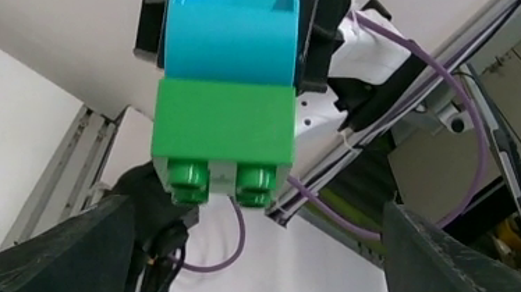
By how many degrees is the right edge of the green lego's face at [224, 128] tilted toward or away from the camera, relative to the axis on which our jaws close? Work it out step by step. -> Normal (right, down, forward): [0.02, -0.39, -0.92]
Line between the fingertips: [1.00, 0.01, -0.03]
Result: Away by 3 deg
